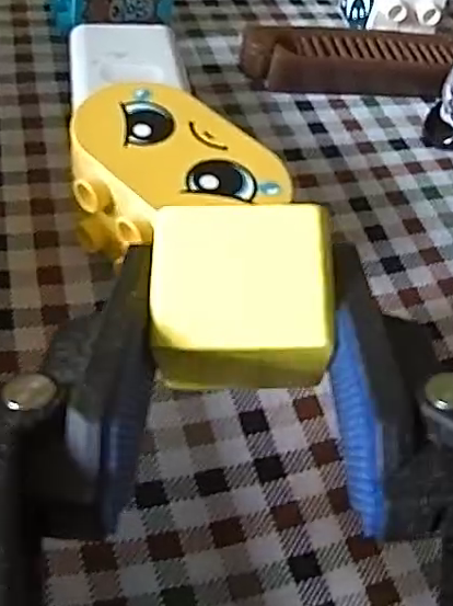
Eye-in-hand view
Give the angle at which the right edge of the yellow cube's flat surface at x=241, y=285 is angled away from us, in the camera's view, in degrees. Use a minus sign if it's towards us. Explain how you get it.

Normal (right, down, forward): [-0.03, -0.34, -0.94]
Result: -1

